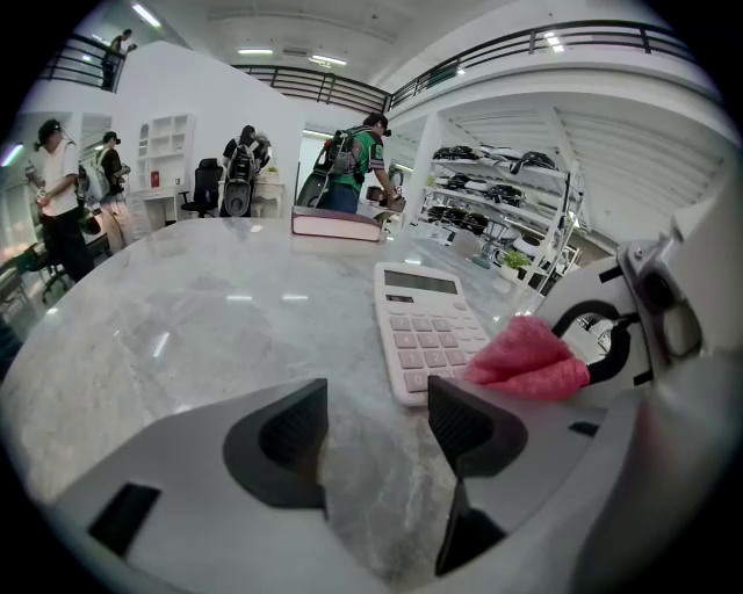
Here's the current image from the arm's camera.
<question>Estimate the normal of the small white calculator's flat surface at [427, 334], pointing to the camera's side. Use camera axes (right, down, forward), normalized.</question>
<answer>[0.23, -0.73, -0.64]</answer>
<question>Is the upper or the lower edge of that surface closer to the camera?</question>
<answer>The lower edge.</answer>
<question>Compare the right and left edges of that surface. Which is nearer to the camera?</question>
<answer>The left edge.</answer>
